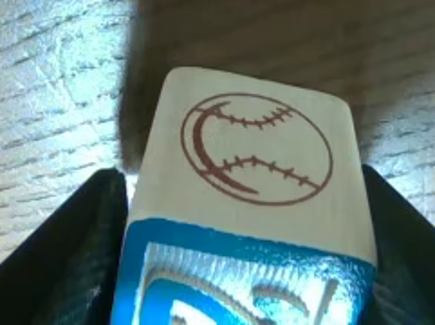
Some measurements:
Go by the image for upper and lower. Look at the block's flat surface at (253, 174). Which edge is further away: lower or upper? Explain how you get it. Normal (right, down, forward): (0.14, -0.66, -0.74)
Result: Upper.
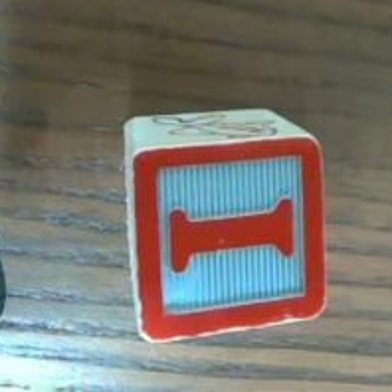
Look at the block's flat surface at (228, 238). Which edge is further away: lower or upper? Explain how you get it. Normal (right, down, forward): (0.16, 0.28, -0.95)
Result: Lower.
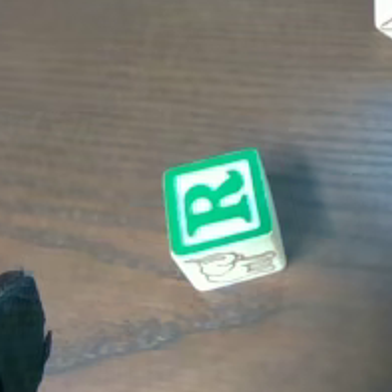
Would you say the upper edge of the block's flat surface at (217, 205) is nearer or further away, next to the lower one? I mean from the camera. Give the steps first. Normal (right, down, forward): (-0.25, -0.41, -0.88)
Result: Further away.
